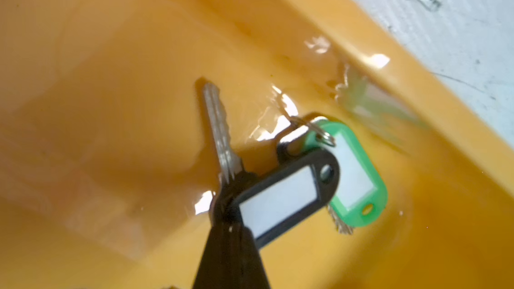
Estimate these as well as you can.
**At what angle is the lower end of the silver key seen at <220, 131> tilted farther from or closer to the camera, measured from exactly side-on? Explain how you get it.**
Ends: lower <233, 183>; upper <207, 82>
Axis, upper to lower (right, down, forward): x=0.20, y=0.85, z=0.49
Result: 26 degrees farther from the camera

